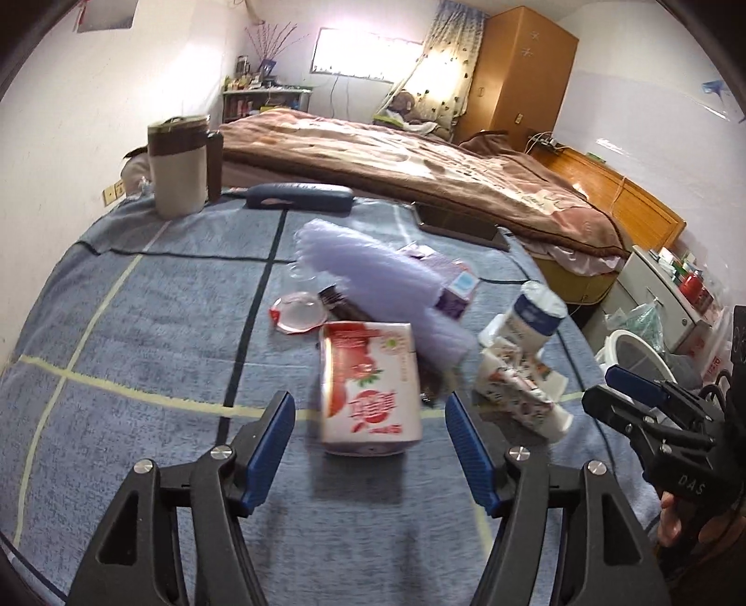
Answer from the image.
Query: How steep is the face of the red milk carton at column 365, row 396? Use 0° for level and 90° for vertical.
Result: 8°.
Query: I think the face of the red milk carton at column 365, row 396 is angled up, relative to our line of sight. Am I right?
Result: Yes.
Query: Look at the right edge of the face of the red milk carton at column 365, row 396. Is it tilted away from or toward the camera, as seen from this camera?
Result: Away from the camera.
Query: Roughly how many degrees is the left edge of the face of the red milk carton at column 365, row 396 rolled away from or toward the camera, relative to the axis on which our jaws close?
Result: 8° toward the camera.
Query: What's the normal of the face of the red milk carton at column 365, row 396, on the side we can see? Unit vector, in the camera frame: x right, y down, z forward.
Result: x=0.16, y=-0.64, z=-0.75
